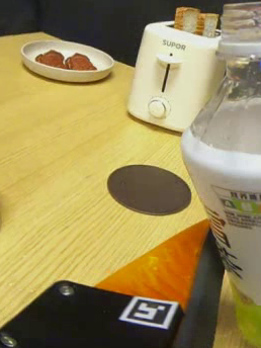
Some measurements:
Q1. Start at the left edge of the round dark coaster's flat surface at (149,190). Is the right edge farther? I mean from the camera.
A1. Yep

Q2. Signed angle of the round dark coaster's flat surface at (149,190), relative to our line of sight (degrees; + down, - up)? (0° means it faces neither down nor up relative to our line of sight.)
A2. -46

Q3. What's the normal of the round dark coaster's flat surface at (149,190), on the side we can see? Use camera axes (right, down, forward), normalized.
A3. [0.12, -0.74, -0.66]

